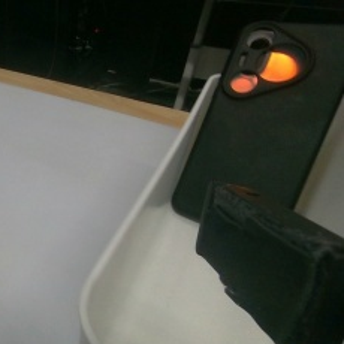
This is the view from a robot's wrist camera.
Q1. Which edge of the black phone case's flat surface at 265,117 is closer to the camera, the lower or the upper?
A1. Lower

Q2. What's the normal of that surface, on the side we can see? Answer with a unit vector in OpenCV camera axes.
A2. x=-0.11, y=-0.16, z=-0.98

